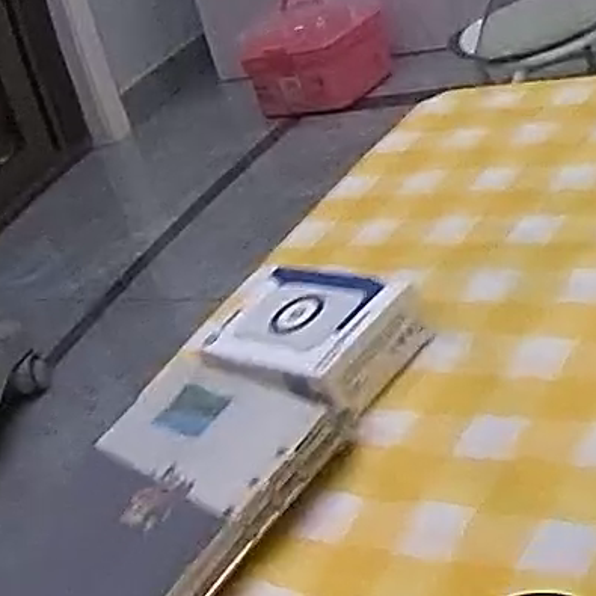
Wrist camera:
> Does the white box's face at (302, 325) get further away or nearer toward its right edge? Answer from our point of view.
nearer
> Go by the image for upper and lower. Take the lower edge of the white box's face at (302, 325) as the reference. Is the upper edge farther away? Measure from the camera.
yes
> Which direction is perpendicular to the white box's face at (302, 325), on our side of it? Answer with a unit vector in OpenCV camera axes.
[-0.40, -0.82, -0.42]
